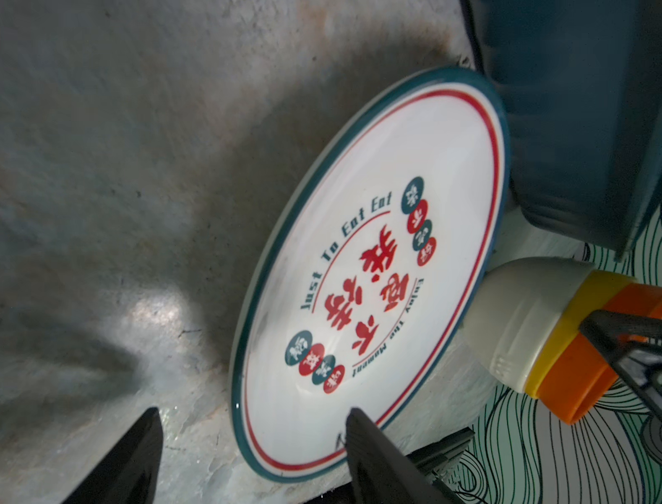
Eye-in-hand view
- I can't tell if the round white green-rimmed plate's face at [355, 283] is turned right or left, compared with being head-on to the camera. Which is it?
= Right
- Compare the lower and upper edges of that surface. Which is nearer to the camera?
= Upper
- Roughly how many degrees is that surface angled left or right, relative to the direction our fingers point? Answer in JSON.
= {"direction": "right", "degrees": 31}
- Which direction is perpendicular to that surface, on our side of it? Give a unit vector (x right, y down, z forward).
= [0.71, 0.34, -0.61]
